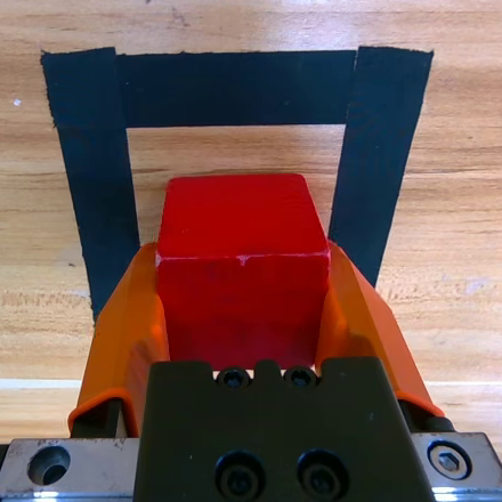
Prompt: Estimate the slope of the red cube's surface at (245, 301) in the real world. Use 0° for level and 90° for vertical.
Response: 1 degree.

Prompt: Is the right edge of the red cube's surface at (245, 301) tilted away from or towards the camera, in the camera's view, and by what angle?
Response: 4 degrees away.

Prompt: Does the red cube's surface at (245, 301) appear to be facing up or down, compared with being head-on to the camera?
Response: Down.

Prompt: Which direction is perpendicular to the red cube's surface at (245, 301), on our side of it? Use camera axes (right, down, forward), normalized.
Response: (0.07, 0.57, -0.82)

